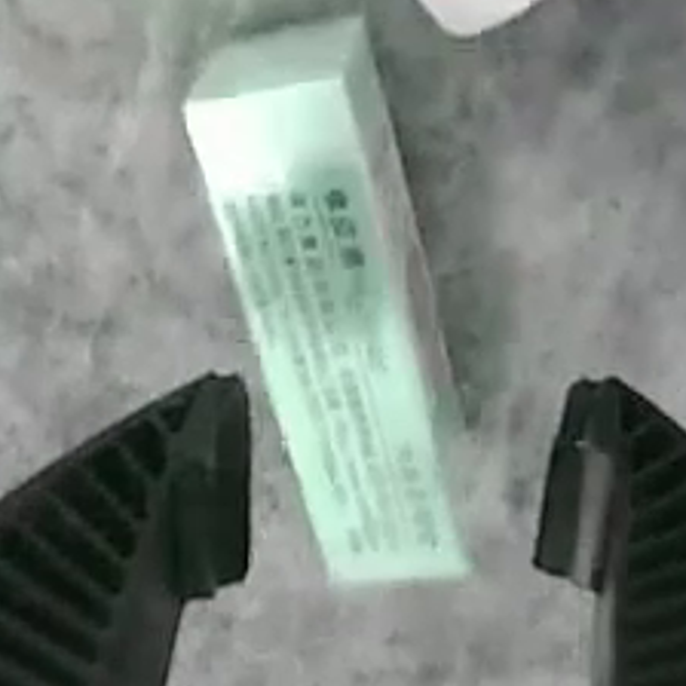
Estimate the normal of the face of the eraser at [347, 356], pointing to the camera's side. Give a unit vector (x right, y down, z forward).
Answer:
(0.02, 0.51, -0.86)
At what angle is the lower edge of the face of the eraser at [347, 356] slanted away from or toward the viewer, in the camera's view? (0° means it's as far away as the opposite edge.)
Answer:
away from the viewer by 31°
